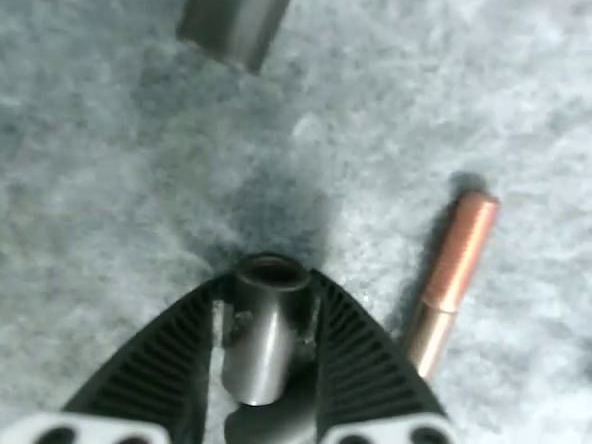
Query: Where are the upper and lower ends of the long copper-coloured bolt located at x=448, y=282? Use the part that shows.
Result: x=482, y=192 and x=413, y=373
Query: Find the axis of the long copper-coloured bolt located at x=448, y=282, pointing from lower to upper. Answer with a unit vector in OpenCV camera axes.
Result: x=0.22, y=-0.91, z=-0.35
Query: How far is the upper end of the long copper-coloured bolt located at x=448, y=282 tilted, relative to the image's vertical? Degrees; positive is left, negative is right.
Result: -21
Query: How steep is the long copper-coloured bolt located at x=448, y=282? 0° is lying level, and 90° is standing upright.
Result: 2°
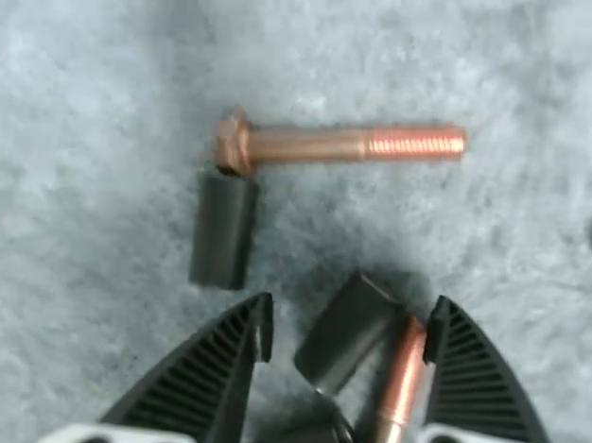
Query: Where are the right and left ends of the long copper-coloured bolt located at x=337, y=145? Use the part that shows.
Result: x=465, y=141 and x=214, y=148
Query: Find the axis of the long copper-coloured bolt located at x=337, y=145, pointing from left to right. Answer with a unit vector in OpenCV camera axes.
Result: x=0.97, y=0.01, z=-0.23
